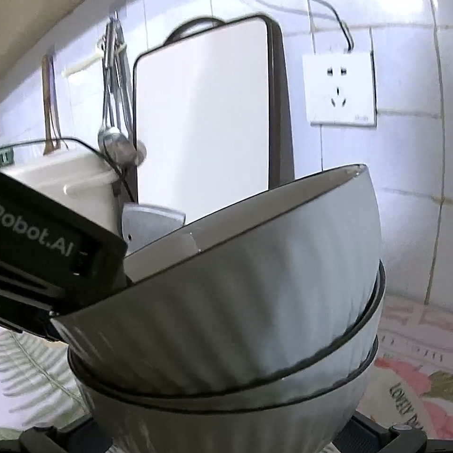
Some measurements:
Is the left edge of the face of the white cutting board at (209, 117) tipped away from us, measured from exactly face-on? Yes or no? yes
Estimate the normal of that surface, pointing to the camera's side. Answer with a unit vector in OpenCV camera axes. x=-0.64, y=0.11, z=-0.76
